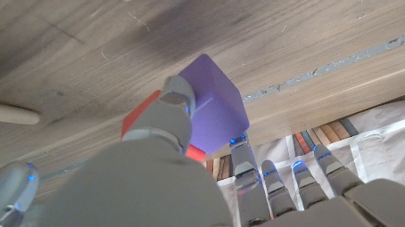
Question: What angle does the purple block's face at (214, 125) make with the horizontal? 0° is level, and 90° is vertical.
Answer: 28 degrees

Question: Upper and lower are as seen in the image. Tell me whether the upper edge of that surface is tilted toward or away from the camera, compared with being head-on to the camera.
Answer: Toward

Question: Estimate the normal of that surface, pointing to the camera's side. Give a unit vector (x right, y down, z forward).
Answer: [0.06, 0.59, -0.81]

